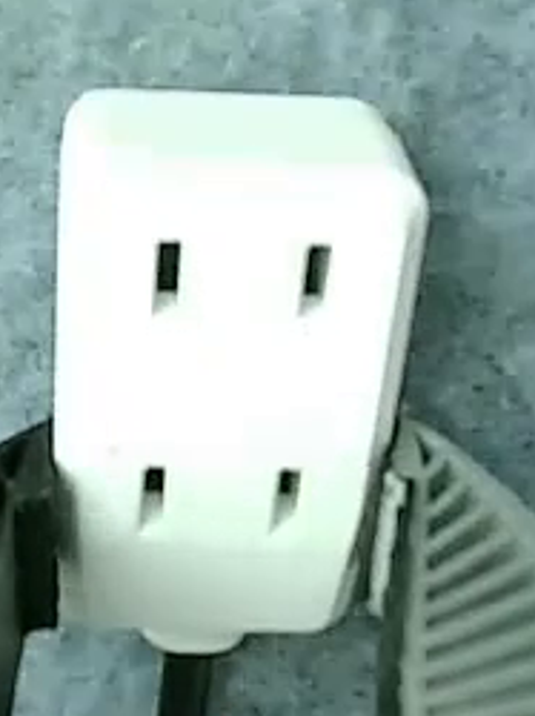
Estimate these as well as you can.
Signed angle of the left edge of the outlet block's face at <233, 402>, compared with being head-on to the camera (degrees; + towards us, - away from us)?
1
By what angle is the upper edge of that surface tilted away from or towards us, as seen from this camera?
35° towards us
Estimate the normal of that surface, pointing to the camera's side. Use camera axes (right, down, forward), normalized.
x=0.03, y=0.54, z=-0.84
